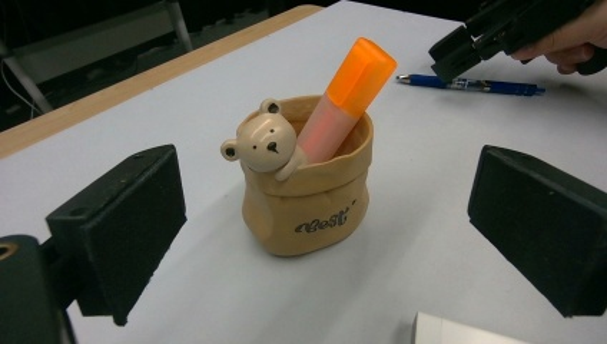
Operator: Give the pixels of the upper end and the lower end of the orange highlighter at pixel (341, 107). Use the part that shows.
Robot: (381, 47) and (306, 162)
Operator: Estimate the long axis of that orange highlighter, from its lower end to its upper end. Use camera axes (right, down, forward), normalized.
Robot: [0.47, -0.70, -0.54]
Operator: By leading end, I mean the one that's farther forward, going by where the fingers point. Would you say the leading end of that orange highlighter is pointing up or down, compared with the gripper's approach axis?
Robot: down
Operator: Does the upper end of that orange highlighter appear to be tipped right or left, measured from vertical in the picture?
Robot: right
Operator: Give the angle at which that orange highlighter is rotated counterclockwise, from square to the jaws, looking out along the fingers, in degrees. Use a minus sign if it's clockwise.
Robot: -29
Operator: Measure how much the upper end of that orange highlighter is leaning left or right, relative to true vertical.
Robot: right by 31 degrees
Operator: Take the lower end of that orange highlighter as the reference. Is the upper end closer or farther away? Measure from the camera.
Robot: closer
